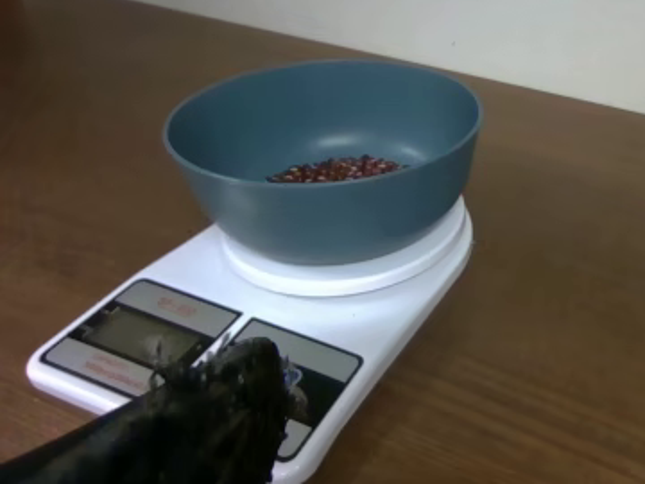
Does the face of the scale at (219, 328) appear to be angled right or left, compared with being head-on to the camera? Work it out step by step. Normal (right, down, forward): x=-0.17, y=-0.74, z=-0.65
Result: left
